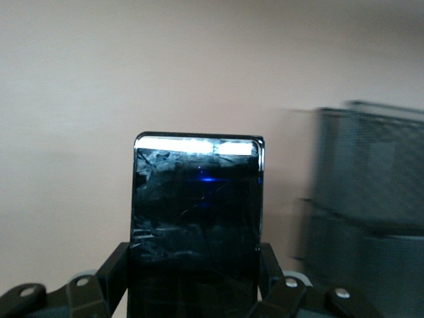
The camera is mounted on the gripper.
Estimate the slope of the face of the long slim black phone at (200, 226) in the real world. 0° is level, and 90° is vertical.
11°
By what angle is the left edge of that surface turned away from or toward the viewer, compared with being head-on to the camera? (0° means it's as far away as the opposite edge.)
Away from the viewer by 3°
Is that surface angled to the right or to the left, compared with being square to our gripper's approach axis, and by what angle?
To the left by 1°
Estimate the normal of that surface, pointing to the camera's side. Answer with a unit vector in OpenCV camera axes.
x=-0.02, y=-0.06, z=-1.00
